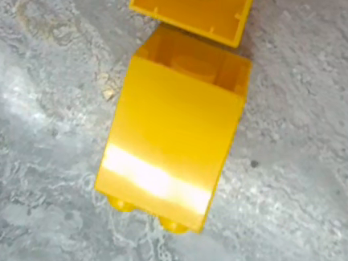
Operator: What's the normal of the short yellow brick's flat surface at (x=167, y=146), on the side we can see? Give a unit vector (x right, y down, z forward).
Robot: (-0.19, 0.39, -0.90)
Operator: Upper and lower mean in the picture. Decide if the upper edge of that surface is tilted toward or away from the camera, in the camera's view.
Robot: Toward the camera
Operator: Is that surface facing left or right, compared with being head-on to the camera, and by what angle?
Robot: Left by 12°
